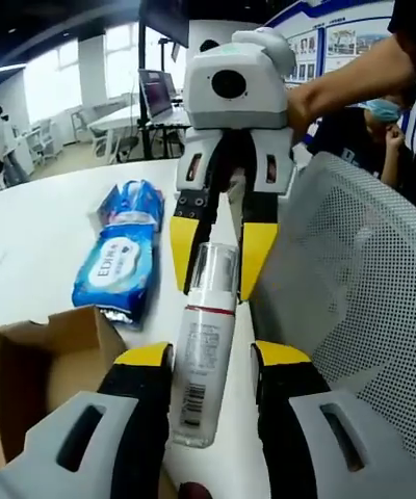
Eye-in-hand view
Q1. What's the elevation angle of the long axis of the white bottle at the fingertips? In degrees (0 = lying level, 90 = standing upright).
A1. 17 degrees

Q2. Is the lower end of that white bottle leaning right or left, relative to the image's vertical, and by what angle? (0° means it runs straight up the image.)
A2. 8 degrees left

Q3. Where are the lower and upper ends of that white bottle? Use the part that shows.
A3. (189,447) and (219,243)

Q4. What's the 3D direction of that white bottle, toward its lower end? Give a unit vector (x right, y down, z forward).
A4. x=-0.15, y=0.87, z=-0.47

